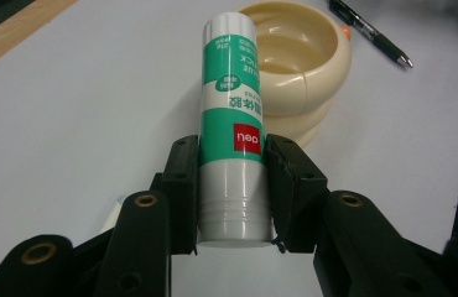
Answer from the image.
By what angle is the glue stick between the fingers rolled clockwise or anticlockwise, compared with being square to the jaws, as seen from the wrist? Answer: 0 degrees.
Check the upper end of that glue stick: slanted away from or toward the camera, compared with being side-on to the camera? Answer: Away.
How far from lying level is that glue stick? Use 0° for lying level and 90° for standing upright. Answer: 9 degrees.
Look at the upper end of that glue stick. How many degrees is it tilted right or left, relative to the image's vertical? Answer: 2 degrees left.
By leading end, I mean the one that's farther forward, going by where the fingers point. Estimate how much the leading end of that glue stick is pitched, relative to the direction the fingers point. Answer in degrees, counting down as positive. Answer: -52
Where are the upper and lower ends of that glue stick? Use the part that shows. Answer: (x=228, y=12) and (x=235, y=246)
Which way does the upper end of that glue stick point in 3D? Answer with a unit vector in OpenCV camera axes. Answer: [-0.03, -0.93, 0.36]
